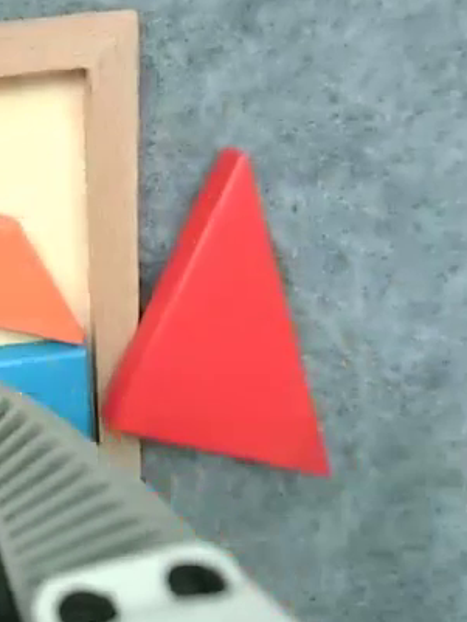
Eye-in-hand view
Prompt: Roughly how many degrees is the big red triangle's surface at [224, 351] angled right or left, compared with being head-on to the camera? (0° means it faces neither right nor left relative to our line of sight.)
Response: Right by 29°.

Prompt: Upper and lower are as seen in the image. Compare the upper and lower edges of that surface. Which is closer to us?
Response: The upper edge.

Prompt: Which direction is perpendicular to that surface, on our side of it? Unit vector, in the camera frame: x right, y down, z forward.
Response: x=0.45, y=0.39, z=-0.80

